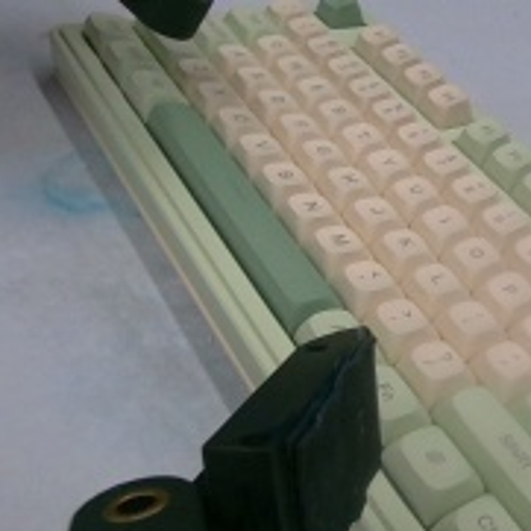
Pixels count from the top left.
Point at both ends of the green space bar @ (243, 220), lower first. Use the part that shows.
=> (313, 323) and (163, 103)
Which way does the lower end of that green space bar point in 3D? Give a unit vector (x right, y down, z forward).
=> x=0.37, y=0.60, z=-0.70
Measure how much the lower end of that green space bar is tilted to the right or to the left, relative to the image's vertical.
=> to the right by 34 deg
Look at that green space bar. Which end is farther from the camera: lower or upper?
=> the upper end
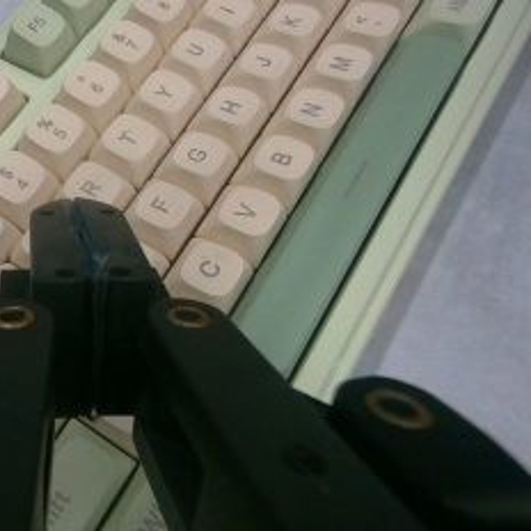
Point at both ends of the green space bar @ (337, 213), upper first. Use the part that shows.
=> (443, 33) and (253, 357)
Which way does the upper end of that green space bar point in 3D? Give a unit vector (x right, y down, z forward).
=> x=0.43, y=-0.77, z=0.47
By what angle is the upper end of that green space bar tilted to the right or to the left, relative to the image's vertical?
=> to the right by 30 deg
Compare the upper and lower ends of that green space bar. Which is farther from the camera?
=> the upper end
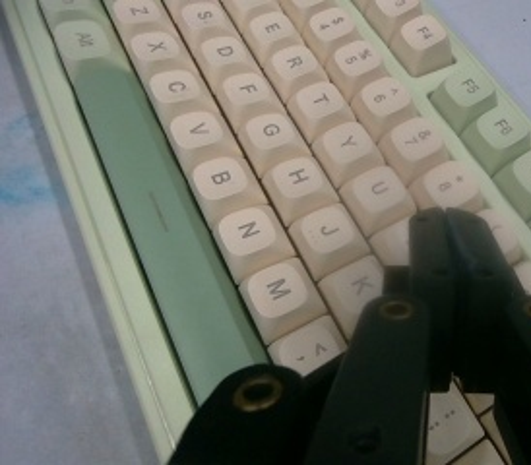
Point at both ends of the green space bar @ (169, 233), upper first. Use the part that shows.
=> (96, 59) and (234, 385)
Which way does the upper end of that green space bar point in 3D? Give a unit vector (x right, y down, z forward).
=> x=-0.39, y=-0.79, z=0.47
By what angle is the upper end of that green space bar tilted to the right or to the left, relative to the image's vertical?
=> to the left by 23 deg
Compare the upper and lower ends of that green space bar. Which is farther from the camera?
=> the upper end
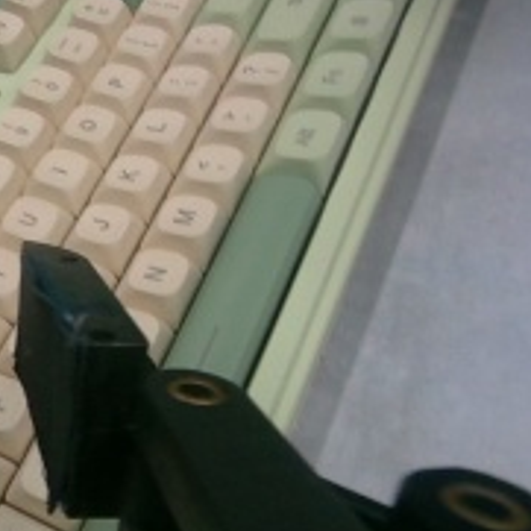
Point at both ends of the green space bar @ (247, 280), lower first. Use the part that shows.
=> (202, 380) and (296, 172)
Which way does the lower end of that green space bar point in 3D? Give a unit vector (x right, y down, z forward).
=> x=-0.29, y=0.75, z=-0.60
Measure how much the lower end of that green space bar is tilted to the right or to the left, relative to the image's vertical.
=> to the left by 24 deg
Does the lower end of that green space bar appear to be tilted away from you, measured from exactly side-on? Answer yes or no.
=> no
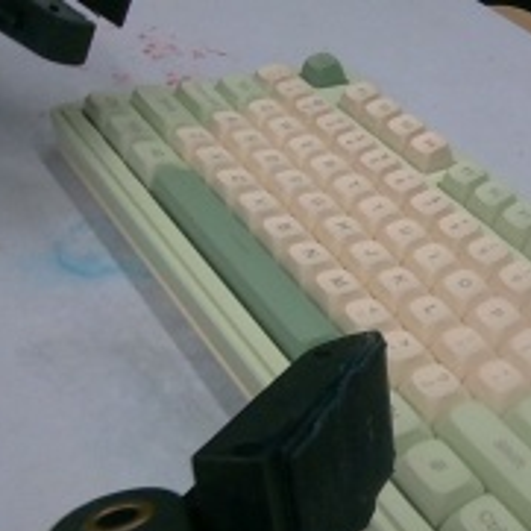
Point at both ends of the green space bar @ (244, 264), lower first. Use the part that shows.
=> (318, 348) and (161, 169)
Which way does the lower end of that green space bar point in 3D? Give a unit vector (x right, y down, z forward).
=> x=0.43, y=0.52, z=-0.74
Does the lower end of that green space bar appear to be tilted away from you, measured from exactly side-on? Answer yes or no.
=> no
